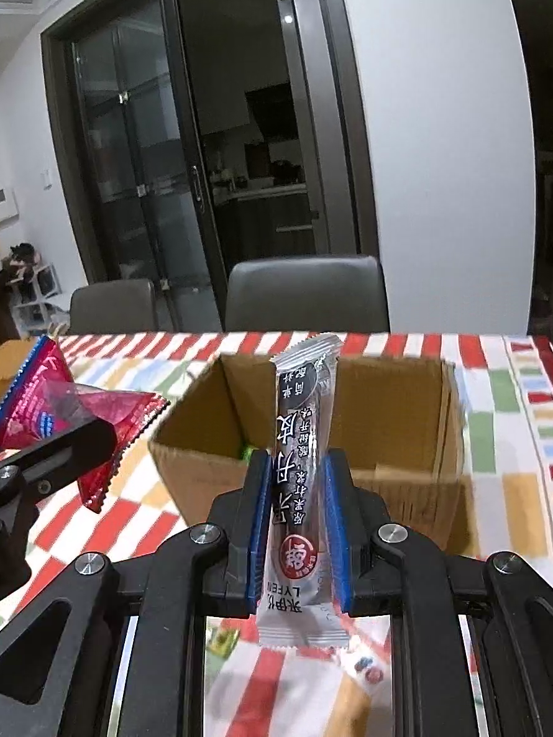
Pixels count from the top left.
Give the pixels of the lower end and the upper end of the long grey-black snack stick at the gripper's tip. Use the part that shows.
[292, 646] and [306, 333]

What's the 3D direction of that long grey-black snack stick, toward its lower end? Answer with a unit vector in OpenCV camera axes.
[-0.07, 0.92, -0.40]

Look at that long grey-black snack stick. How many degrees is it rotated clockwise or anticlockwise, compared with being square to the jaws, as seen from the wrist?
Clockwise by 3 degrees

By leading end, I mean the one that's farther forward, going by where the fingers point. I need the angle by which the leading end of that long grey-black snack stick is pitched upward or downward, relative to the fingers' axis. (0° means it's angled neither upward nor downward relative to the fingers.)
Upward by 50 degrees

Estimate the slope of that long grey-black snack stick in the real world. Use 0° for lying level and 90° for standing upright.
34 degrees

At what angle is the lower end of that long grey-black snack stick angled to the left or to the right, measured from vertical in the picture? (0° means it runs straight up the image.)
To the left by 3 degrees

